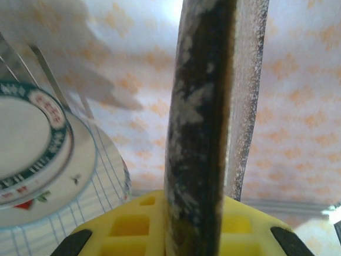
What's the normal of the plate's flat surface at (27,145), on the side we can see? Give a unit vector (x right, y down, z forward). x=0.26, y=-0.59, z=-0.76
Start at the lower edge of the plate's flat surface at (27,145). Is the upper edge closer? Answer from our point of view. no
